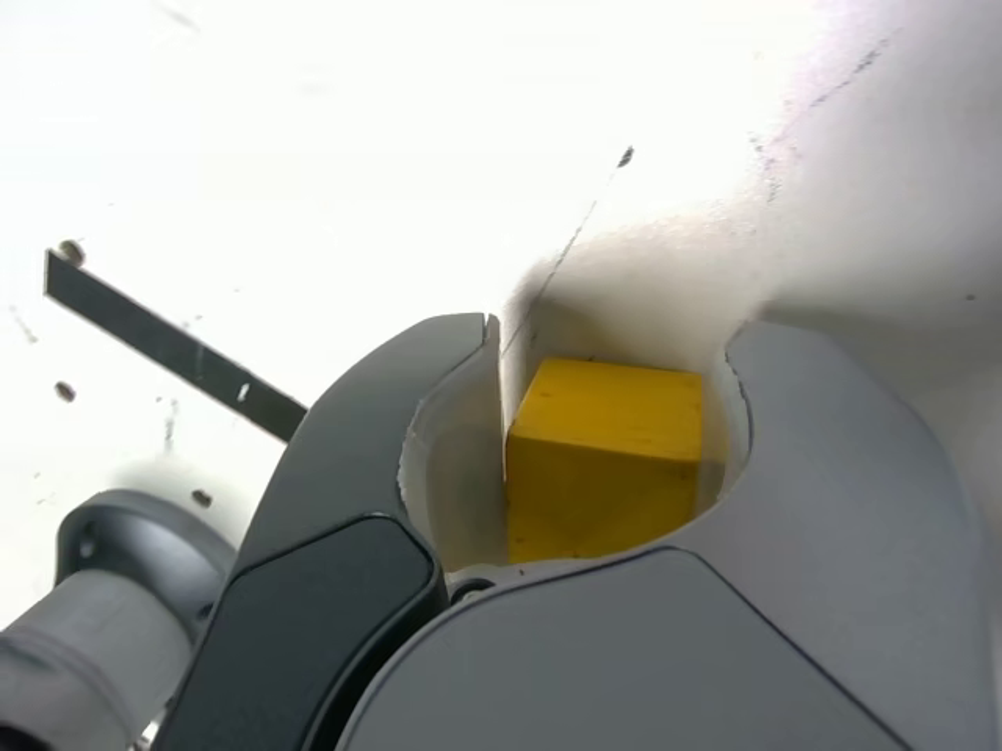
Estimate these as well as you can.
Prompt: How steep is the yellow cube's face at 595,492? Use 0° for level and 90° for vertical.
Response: 8 deg.

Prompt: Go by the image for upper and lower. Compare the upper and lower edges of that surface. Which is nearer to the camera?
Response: The upper edge.

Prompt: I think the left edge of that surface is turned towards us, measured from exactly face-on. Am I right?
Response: No.

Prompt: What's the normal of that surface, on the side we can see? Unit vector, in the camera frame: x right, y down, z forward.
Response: x=-0.27, y=0.32, z=-0.91

